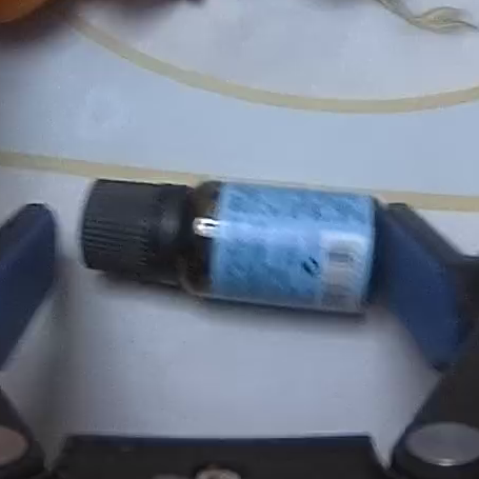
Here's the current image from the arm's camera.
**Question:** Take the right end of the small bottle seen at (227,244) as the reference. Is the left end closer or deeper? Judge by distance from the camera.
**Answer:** Deeper.

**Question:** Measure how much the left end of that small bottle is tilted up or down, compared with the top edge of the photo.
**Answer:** 10 deg up.

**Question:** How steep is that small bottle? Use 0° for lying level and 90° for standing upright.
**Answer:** 3 deg.

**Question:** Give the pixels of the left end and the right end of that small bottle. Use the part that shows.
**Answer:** (82,216) and (373,266)

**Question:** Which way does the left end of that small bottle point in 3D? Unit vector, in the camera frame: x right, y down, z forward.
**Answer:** (-0.97, -0.17, 0.16)

